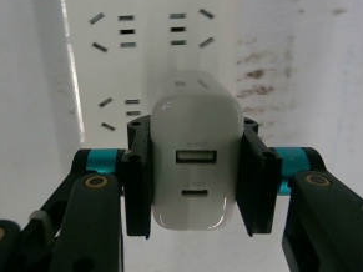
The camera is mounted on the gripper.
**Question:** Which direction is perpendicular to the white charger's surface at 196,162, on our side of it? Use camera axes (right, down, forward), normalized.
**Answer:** [0.07, 0.31, -0.95]

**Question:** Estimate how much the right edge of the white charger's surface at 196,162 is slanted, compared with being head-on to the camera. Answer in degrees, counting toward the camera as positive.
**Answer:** -8

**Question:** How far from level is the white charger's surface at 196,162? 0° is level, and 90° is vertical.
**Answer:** 4 degrees.

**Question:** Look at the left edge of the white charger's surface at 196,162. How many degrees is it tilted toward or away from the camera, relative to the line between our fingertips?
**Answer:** 0 degrees.

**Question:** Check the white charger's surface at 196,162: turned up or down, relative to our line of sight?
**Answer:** Down.

